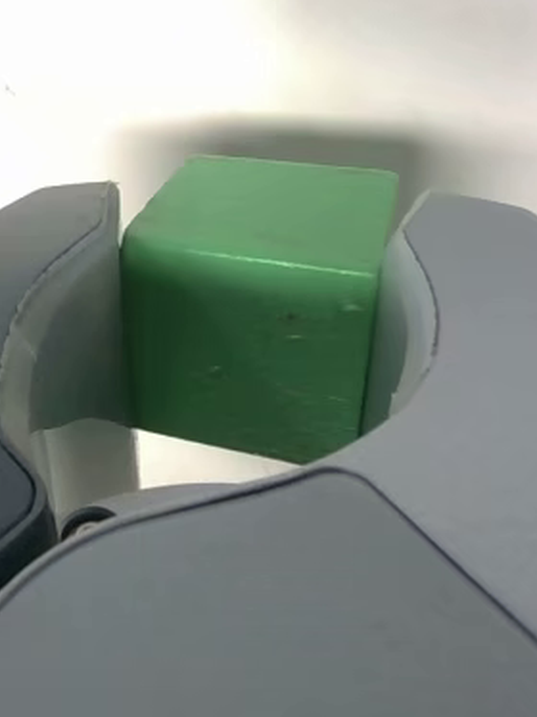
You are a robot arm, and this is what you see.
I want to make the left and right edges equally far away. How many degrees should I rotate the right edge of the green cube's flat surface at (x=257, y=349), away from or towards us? turn it 10° away from us
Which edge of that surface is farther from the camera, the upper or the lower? the lower edge
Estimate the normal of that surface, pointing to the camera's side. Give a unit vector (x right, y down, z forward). (-0.13, 0.56, -0.82)
